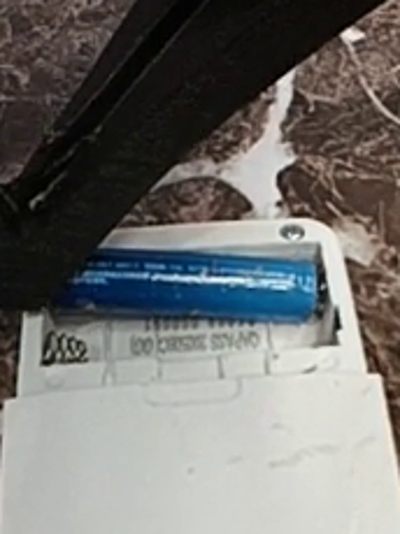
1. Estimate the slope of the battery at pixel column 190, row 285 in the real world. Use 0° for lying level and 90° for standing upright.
3°
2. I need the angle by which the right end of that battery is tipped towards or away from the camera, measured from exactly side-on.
towards the camera by 5°
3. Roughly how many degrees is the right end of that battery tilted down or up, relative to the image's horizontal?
down by 3°
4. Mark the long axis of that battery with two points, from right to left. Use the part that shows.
column 322, row 295 and column 57, row 280
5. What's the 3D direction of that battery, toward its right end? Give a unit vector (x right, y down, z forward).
[1.00, 0.06, -0.07]
